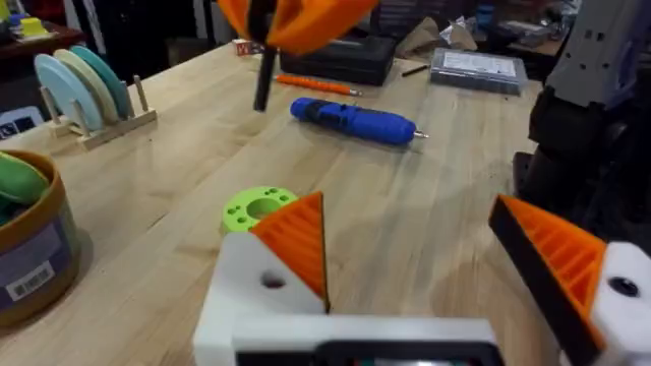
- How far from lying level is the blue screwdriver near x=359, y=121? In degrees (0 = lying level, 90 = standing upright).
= 1 deg.
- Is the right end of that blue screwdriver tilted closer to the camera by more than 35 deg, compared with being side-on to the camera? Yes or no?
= No.
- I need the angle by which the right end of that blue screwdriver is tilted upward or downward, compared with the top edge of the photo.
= Downward by 14 deg.
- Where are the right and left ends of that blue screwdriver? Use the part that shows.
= x=428, y=138 and x=291, y=105
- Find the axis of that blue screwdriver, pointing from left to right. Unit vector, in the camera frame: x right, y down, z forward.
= x=0.89, y=0.28, z=-0.35
